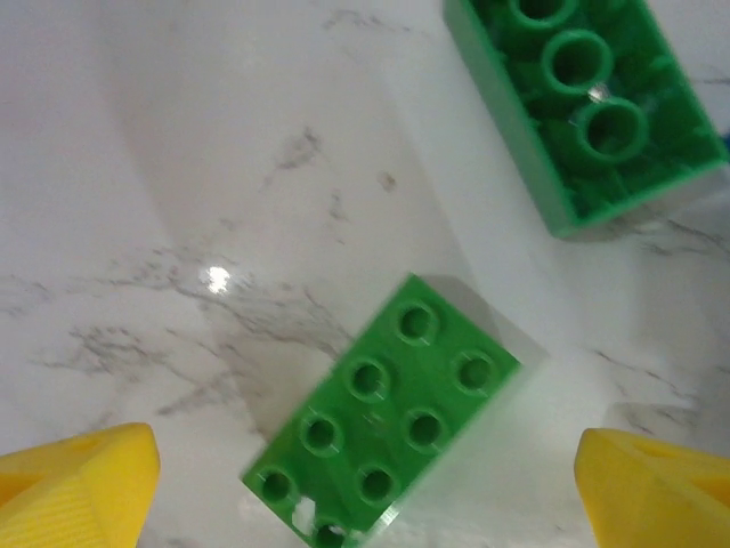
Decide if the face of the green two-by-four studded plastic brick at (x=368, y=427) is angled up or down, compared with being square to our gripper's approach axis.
up
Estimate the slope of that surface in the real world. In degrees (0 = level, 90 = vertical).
1 degree
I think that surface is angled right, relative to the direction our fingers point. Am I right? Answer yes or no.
no
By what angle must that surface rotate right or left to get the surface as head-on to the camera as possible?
turn it right by 10 degrees
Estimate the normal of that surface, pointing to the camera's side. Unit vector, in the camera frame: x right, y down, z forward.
x=-0.17, y=-0.04, z=-0.98
